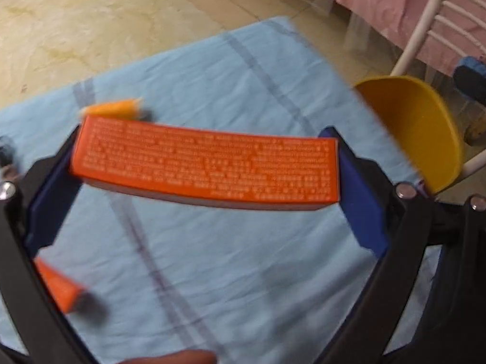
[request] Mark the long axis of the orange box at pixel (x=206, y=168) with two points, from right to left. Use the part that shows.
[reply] (x=340, y=176) and (x=74, y=144)
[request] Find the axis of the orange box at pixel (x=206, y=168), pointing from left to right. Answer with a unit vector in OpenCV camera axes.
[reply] x=0.98, y=0.09, z=0.15
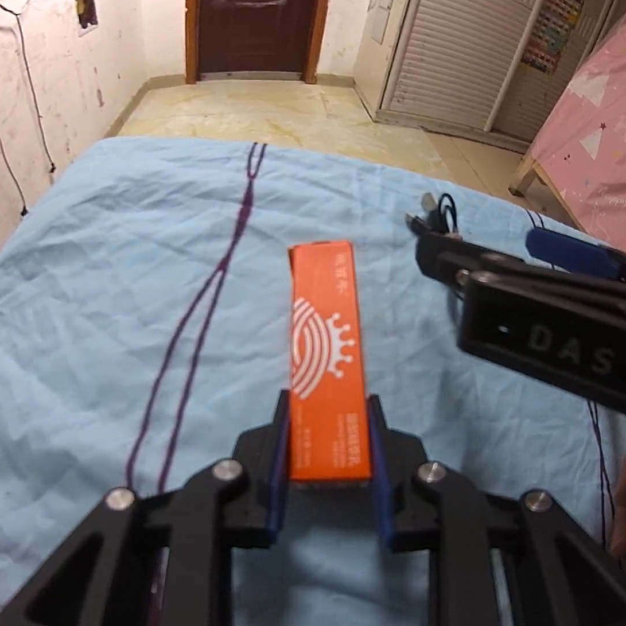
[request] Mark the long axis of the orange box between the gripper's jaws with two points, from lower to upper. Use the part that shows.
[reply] (x=329, y=482) and (x=326, y=241)
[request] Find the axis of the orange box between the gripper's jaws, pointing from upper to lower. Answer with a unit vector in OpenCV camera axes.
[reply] x=-0.01, y=0.86, z=-0.51
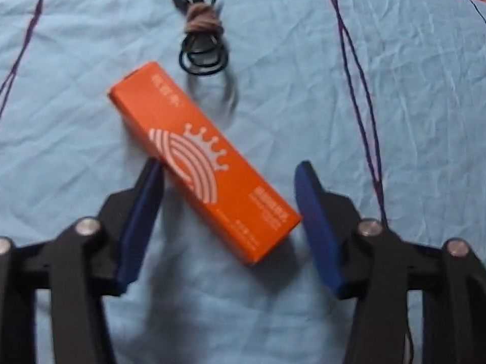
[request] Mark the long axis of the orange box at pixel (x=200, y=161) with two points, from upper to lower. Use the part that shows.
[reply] (x=129, y=72) and (x=276, y=246)
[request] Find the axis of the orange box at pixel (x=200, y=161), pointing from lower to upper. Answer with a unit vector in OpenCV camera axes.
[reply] x=-0.66, y=-0.74, z=0.11
